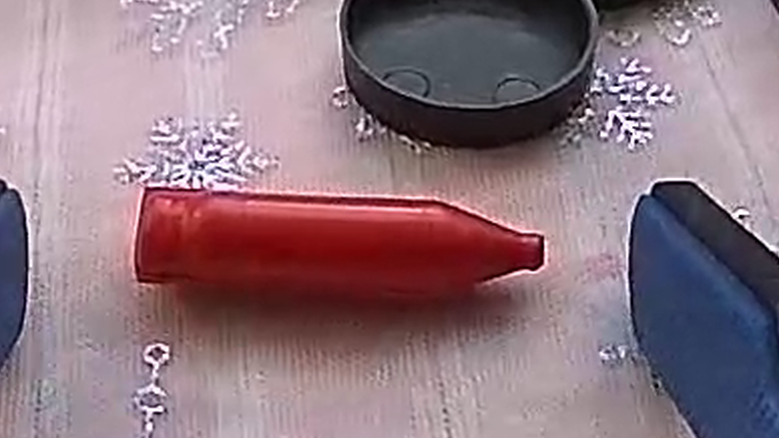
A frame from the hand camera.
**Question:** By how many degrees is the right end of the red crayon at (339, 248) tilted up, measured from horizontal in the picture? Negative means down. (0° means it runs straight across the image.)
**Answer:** -3

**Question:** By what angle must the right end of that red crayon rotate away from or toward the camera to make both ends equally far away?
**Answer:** turn it away from the camera by 2°

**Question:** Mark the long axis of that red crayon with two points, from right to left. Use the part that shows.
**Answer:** (543, 255) and (135, 236)

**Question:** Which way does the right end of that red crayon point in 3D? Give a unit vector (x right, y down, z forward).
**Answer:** [1.00, 0.04, -0.01]

